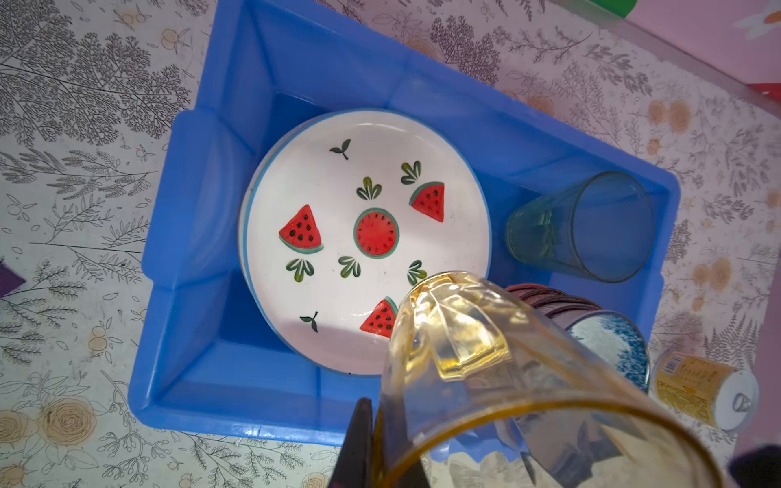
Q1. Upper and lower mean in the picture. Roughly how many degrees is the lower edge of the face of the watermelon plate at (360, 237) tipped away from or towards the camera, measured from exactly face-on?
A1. 1° away

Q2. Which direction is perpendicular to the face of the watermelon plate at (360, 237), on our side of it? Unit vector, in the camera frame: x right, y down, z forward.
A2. (0.23, 0.04, -0.97)

